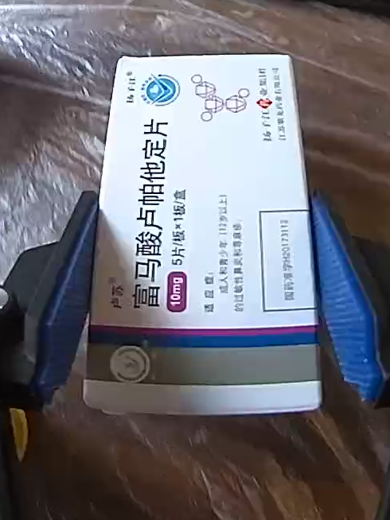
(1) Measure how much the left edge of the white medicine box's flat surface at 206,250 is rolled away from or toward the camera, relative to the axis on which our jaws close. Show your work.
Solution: Normal (right, down, forward): x=-0.05, y=-0.26, z=-0.96
Line between the fingertips: x=1.00, y=0.01, z=-0.02
Result: 2 degrees away from the camera
